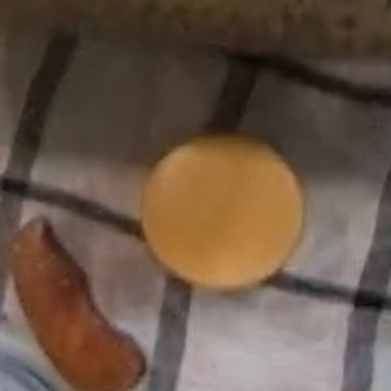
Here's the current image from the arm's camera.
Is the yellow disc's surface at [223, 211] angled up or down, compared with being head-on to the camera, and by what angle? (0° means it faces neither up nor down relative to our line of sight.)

Down by 1°

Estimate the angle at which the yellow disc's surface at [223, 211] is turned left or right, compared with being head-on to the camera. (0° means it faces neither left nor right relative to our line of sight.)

Left by 8°

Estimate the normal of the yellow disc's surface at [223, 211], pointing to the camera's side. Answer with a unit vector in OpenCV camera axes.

(-0.16, 0.01, -0.99)

